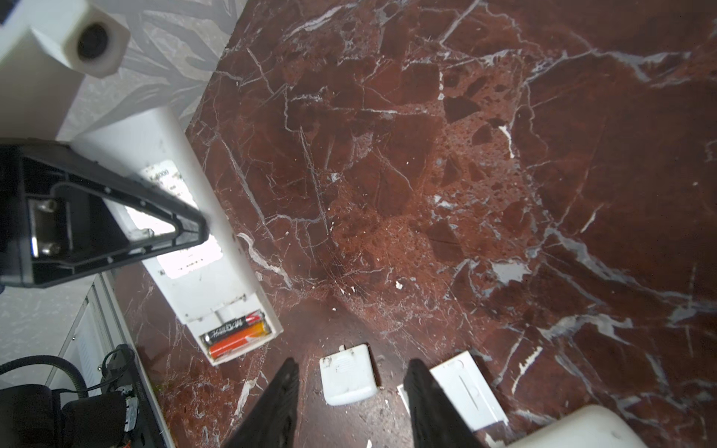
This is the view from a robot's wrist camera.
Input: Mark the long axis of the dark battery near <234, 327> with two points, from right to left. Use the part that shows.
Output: <262, 313> and <201, 342>
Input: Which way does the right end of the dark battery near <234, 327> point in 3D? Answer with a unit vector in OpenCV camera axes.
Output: (0.91, -0.40, 0.08)
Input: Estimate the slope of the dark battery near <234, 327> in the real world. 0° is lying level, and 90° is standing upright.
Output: 23°
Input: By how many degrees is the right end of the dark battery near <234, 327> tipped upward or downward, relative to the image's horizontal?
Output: 26° up
